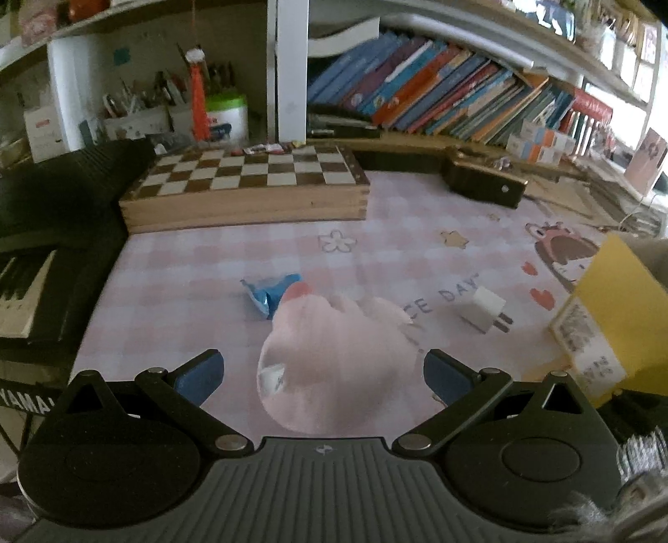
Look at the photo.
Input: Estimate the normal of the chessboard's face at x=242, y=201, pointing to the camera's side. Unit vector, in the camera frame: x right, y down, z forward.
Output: [0.16, 0.58, -0.80]
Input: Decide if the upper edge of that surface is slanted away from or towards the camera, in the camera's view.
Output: Towards
